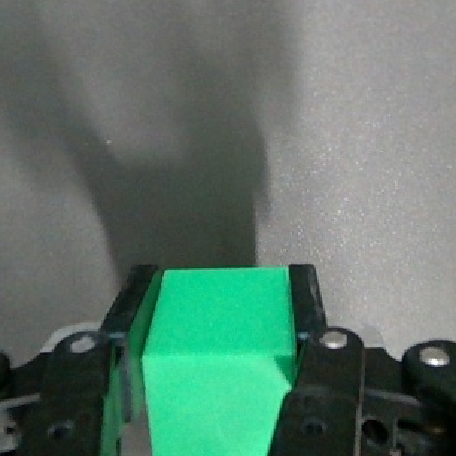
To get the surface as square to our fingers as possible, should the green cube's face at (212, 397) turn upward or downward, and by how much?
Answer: Turn it 10° upward.
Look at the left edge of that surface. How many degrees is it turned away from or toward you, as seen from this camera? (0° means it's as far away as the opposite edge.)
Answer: 6° away from me.
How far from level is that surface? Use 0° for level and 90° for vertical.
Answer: 7°.
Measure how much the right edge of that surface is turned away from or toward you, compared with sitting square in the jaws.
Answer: 1° toward me.
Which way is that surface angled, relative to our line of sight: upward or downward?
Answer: Downward.
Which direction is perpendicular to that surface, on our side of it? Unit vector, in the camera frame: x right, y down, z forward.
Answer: [-0.06, 0.46, -0.89]
